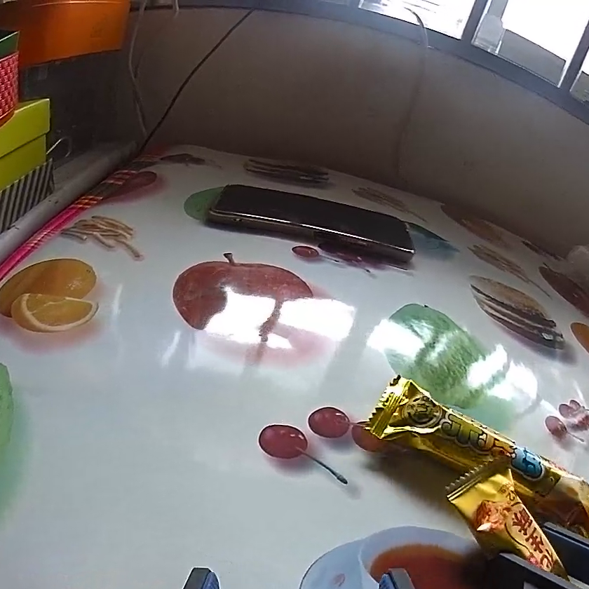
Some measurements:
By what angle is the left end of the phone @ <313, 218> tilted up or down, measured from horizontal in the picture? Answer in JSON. {"direction": "up", "degrees": 12}
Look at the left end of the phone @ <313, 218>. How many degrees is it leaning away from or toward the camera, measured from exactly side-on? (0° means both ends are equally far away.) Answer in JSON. {"direction": "toward", "degrees": 1}
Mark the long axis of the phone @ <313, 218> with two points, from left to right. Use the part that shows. <209, 200> and <416, 245>
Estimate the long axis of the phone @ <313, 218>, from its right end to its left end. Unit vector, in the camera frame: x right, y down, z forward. x=-0.98, y=-0.21, z=-0.01
